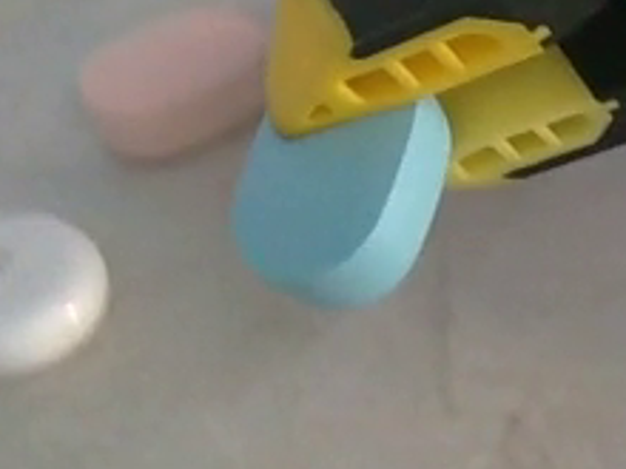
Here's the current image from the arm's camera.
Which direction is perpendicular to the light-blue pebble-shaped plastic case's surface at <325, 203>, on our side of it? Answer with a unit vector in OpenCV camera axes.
[-0.54, -0.32, -0.78]
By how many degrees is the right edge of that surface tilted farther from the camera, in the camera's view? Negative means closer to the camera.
-35
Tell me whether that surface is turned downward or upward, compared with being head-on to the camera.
Upward.
